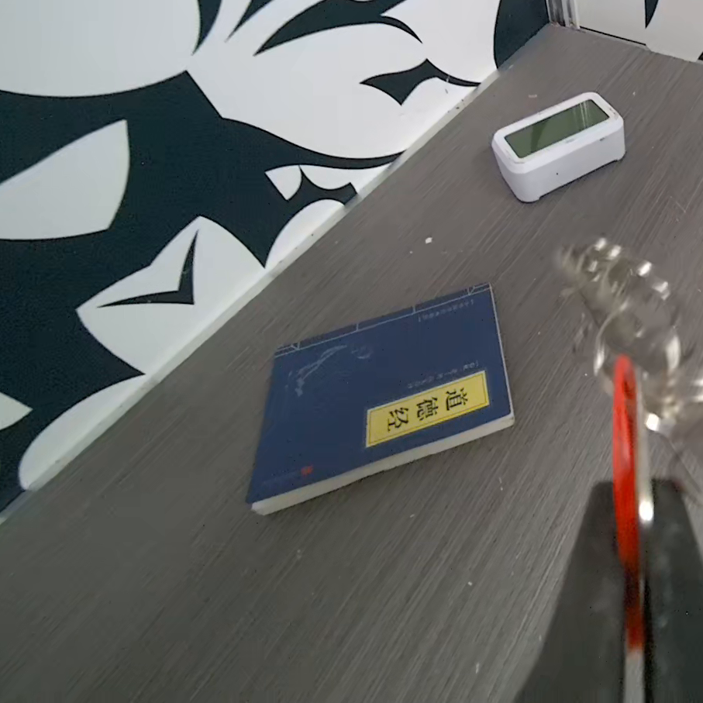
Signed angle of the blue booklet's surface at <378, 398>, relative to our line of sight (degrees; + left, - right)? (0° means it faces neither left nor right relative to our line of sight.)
26
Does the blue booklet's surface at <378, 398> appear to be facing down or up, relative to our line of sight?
up
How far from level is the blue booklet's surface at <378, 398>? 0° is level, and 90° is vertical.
4°
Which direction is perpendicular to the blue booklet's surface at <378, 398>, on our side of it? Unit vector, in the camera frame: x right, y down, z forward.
(-0.40, -0.56, -0.73)
